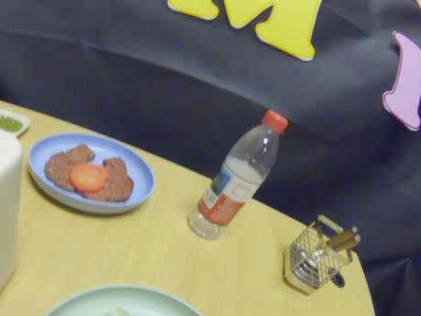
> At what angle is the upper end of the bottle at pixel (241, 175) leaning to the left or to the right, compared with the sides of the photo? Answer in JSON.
{"direction": "right", "degrees": 34}
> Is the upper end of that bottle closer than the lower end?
Yes
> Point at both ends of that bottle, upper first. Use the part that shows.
(278, 113) and (196, 234)
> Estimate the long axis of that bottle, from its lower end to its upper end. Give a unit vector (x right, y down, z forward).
x=0.48, y=-0.84, z=-0.25
